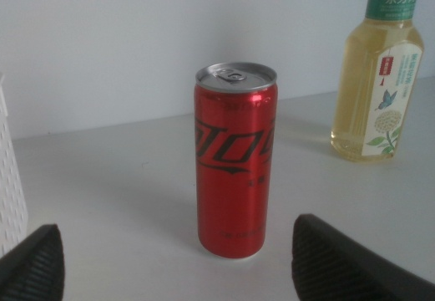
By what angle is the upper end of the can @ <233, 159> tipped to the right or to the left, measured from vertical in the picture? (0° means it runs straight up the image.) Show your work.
Ends: upper <233, 62>; lower <233, 258>
Result: 0 degrees
